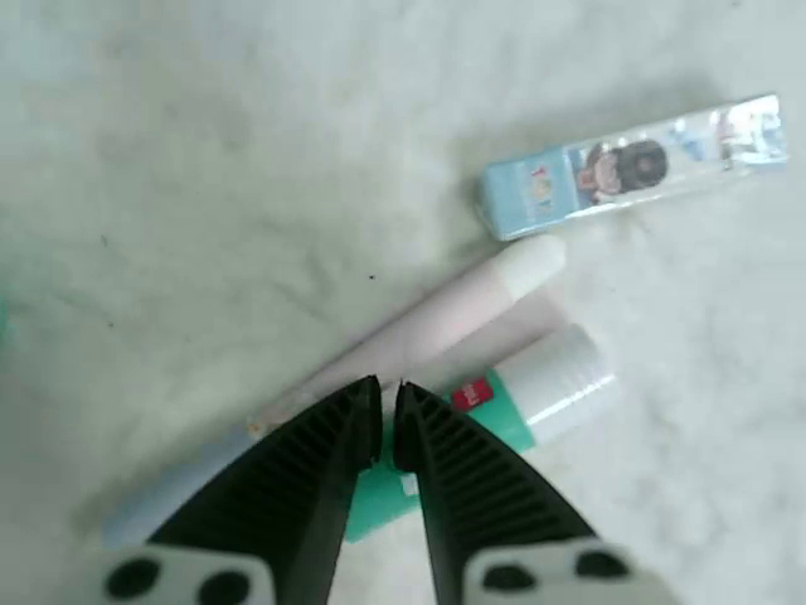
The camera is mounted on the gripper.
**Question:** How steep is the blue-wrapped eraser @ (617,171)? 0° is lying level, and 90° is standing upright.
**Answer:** 1 deg

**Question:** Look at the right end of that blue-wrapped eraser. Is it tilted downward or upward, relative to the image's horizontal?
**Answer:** upward

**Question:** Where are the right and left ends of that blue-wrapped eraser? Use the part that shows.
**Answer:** (783,127) and (479,209)

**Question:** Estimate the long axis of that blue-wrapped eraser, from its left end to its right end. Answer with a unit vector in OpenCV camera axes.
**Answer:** (0.96, -0.25, -0.13)

